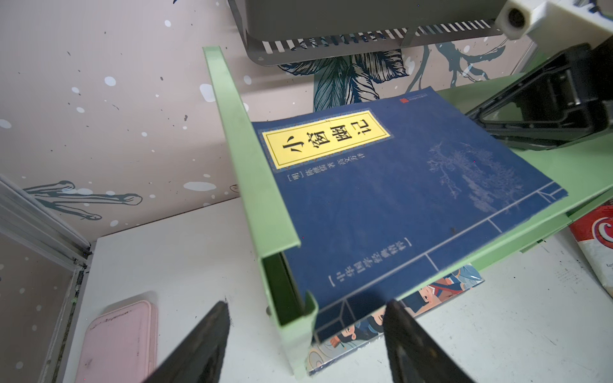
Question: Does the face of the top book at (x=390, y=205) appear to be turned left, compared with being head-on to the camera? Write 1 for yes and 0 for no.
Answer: 0

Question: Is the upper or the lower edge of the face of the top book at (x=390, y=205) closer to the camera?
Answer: lower

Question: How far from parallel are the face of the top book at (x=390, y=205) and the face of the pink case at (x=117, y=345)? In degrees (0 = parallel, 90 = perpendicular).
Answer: 6°

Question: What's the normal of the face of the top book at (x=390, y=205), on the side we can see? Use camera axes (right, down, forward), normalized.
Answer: [0.08, -0.58, -0.81]

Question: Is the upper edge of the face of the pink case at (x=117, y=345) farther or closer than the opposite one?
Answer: farther

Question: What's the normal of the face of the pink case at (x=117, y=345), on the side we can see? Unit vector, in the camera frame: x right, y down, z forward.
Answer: [0.04, -0.66, -0.75]

